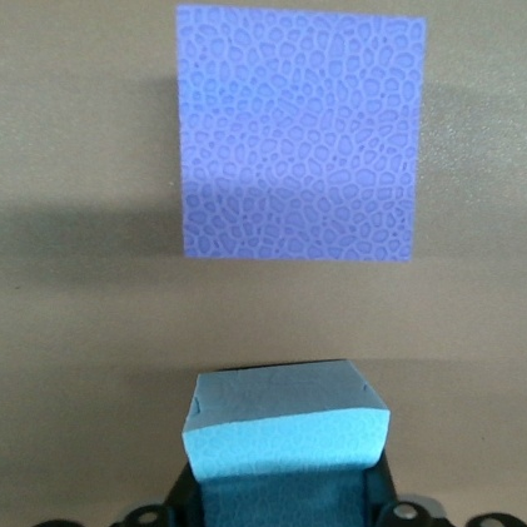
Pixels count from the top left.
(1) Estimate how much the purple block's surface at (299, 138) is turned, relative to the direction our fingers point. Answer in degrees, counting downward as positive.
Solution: 8
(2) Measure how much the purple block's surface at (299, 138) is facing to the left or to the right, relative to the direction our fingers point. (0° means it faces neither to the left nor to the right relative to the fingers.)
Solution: Right by 4°
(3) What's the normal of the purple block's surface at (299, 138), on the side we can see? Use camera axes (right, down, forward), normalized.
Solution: (-0.04, 0.18, -0.98)
